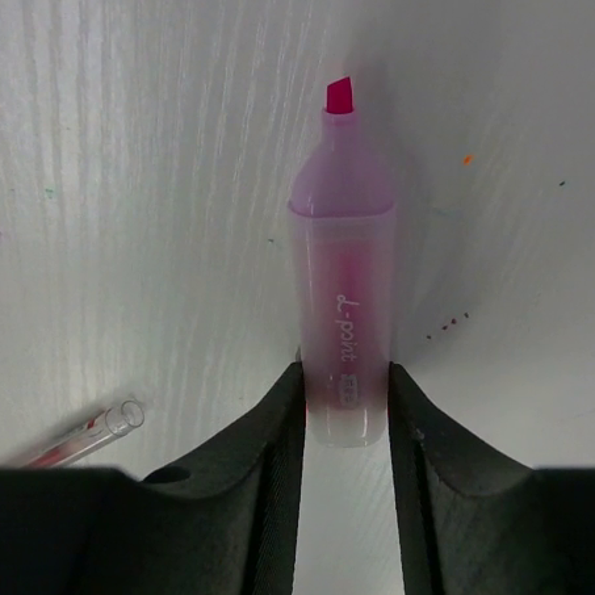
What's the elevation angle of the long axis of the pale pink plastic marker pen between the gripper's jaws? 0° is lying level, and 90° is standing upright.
7°
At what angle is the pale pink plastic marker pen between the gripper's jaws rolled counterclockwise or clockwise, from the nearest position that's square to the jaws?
2° CCW
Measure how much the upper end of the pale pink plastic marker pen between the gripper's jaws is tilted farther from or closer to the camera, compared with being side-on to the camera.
31° closer
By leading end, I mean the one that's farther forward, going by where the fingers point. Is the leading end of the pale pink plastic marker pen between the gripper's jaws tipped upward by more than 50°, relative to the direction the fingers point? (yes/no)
yes
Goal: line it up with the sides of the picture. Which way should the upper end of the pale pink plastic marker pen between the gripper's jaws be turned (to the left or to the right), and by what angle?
turn it 3° right
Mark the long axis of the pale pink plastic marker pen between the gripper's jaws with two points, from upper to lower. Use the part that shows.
(x=336, y=78) and (x=353, y=446)
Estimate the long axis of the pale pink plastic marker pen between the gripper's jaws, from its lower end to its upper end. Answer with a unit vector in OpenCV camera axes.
(-0.09, -0.86, -0.50)
